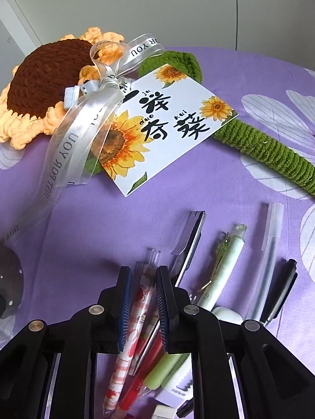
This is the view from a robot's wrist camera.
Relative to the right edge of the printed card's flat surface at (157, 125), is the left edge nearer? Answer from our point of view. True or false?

false

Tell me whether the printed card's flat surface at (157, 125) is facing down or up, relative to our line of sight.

up

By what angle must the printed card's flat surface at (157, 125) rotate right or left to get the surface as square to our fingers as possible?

turn it right by 13°

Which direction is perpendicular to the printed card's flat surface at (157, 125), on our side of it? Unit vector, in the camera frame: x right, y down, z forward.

[-0.14, -0.19, -0.97]

